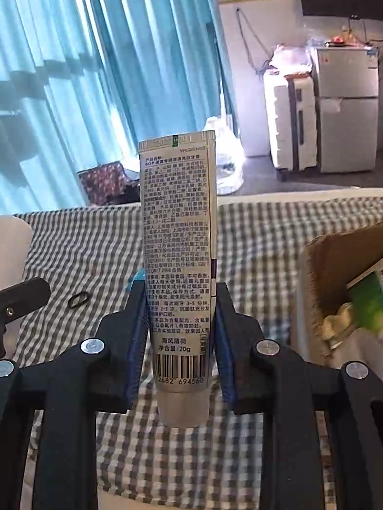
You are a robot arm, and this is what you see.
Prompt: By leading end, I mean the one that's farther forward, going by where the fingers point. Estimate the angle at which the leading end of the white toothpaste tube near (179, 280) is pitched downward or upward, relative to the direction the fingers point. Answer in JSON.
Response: {"direction": "up", "degrees": 72}

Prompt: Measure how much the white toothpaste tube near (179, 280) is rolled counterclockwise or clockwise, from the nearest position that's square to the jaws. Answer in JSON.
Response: {"direction": "CCW", "degrees": 2}

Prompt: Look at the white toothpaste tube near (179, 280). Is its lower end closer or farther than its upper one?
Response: Farther.

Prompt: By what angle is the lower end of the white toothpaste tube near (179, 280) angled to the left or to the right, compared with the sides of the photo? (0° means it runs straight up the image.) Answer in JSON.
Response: {"direction": "right", "degrees": 2}

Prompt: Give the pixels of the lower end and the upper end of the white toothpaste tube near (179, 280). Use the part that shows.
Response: (185, 427) and (174, 131)

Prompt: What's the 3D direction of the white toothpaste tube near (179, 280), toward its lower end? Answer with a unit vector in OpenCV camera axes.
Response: x=0.04, y=0.99, z=0.09

